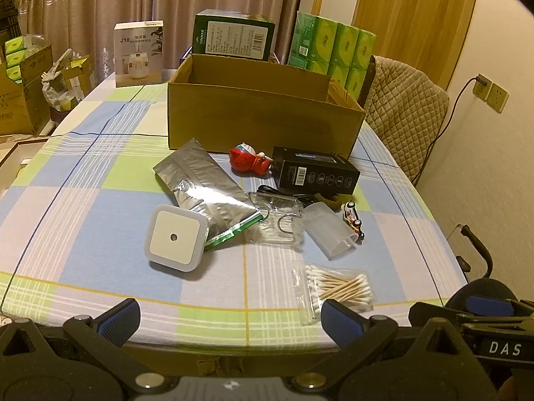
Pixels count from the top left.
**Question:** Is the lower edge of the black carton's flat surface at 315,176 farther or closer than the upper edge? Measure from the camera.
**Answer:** Farther.

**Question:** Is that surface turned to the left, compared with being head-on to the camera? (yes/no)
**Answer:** No.

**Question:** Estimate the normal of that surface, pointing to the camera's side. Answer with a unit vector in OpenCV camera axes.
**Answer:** x=0.16, y=0.43, z=-0.89

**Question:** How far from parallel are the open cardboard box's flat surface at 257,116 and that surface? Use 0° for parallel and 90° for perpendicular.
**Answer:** 18°.

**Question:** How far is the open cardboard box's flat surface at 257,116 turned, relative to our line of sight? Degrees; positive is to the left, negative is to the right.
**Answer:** -3

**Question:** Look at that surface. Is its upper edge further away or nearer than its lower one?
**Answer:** Nearer.

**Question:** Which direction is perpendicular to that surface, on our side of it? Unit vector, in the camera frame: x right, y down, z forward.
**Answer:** x=0.06, y=0.69, z=-0.72

